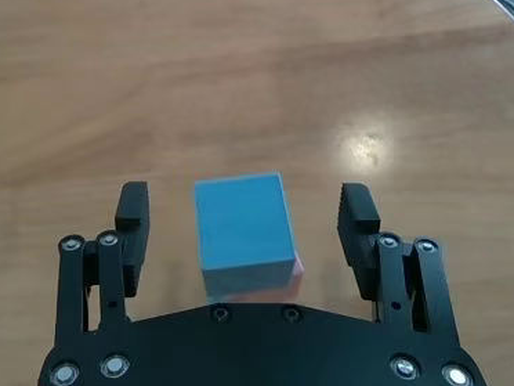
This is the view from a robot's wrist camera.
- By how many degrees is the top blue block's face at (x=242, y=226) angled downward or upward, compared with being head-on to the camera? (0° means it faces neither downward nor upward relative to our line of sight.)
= 22 degrees up
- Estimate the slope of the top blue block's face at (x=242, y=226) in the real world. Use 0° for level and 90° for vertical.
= 2 degrees
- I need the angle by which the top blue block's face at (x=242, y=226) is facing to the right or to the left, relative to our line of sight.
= 2 degrees left
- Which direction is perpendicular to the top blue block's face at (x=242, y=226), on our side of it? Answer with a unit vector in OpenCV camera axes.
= x=-0.02, y=-0.42, z=-0.91
